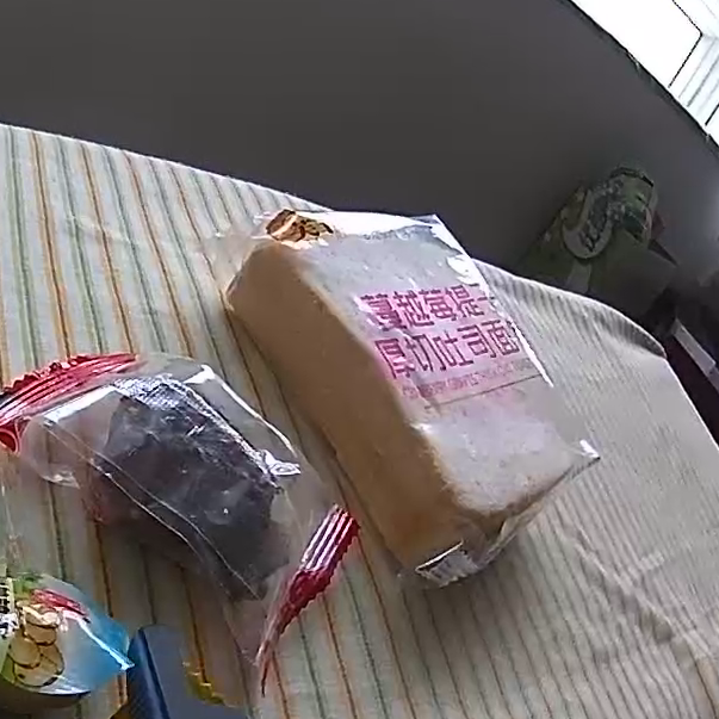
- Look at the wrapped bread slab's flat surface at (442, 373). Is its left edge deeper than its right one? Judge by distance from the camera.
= nope
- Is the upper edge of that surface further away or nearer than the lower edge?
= further away
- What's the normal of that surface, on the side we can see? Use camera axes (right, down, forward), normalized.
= [0.49, -0.59, -0.64]
